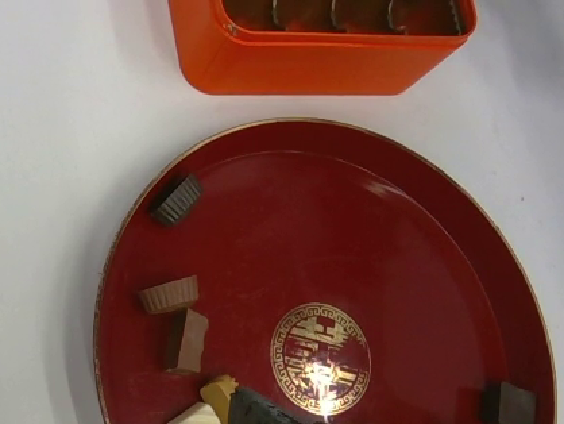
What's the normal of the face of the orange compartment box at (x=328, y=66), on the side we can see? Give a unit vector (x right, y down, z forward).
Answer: [0.23, 0.91, -0.34]
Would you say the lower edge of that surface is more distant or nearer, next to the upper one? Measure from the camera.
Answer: More distant.
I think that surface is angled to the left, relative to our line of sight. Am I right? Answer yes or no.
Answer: No.
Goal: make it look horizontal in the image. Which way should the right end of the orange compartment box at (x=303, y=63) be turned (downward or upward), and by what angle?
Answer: Turn it 2 deg upward.
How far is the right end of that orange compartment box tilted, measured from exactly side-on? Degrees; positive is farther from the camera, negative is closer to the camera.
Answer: 32
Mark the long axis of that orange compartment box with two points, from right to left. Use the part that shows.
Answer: (x=463, y=69) and (x=164, y=58)
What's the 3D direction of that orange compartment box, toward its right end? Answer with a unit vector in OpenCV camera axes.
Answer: [0.87, 0.01, 0.50]
